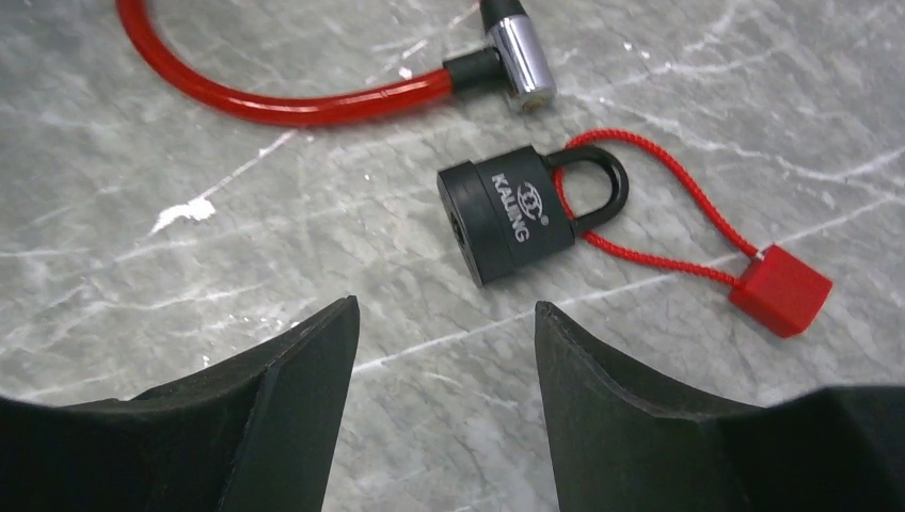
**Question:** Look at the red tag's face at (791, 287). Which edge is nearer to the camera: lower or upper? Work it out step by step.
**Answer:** Normal (right, down, forward): [-0.07, -0.32, -0.94]
Result: The lower edge

